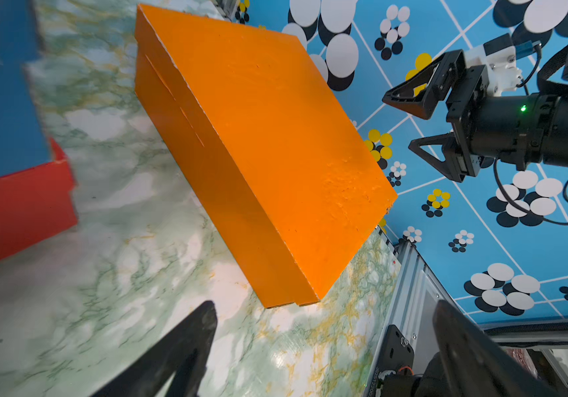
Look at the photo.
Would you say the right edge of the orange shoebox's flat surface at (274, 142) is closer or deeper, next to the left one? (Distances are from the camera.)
Deeper
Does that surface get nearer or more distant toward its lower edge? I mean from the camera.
Nearer
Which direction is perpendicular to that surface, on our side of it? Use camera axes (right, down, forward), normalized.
[0.50, -0.39, -0.77]
